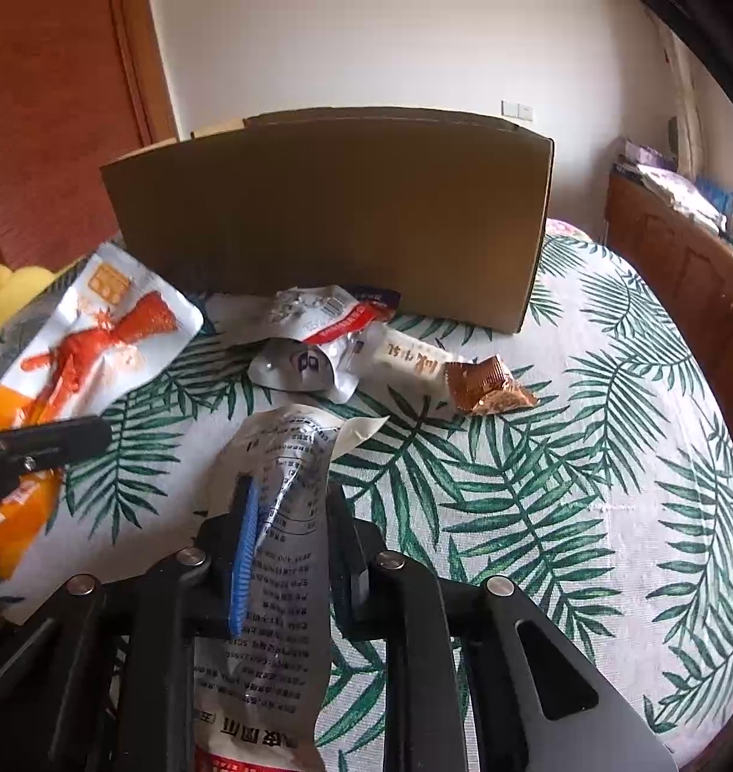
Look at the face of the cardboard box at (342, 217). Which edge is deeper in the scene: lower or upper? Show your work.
Normal (right, down, forward): (-0.25, 0.71, -0.65)
Result: The lower edge.
